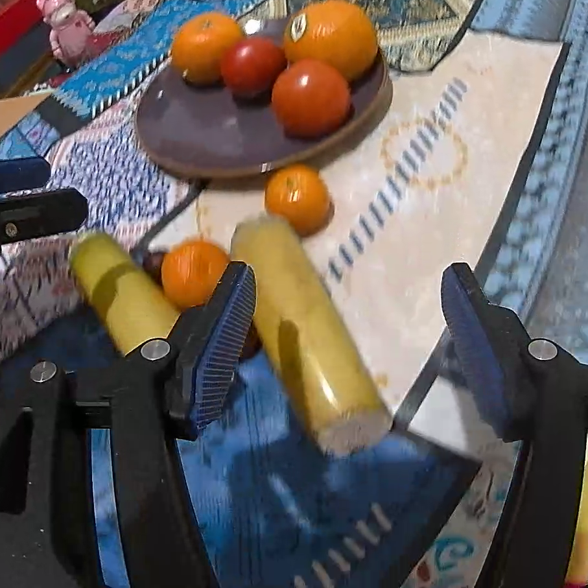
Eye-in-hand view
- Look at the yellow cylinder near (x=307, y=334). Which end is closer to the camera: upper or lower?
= The lower end.
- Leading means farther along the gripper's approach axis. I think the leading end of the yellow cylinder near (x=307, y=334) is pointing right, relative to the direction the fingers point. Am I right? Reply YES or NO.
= NO
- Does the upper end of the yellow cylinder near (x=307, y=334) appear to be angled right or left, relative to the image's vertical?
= Left.
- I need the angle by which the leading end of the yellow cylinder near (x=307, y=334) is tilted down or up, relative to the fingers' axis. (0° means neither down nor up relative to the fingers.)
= Up by 32°.
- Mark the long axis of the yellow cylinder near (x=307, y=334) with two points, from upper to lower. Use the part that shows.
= (x=259, y=214) and (x=360, y=449)
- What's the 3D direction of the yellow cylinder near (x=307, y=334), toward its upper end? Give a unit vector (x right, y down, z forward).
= x=-0.33, y=-0.83, z=0.46
